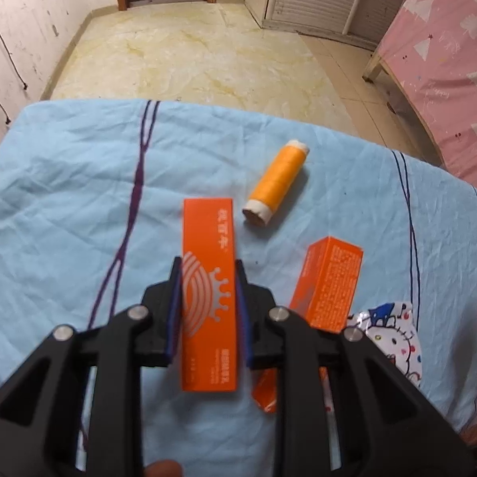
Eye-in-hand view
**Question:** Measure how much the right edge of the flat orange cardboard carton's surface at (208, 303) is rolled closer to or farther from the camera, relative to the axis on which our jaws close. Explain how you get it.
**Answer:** Normal (right, down, forward): [0.13, -0.26, -0.96]
Line between the fingertips: [0.99, 0.00, 0.14]
Result: 0 deg

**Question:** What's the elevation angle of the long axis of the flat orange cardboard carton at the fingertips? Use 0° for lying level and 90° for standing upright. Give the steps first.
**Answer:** Ends: upper (209, 197); lower (210, 392)
Axis, lower to upper (right, down, forward): [-0.04, -0.97, 0.26]
Up: [0.16, -0.25, -0.96]
Result: 1 deg

